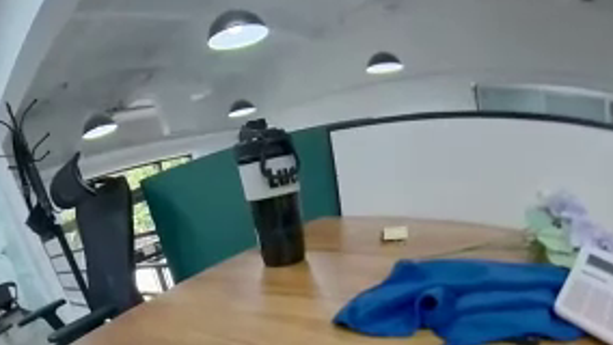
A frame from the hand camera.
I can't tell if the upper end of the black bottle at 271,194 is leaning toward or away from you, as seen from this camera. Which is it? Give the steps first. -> Ends: upper 257,120; lower 283,265
Axis, lower to upper (right, down, forward): [-0.13, -0.98, -0.14]
Result: toward me
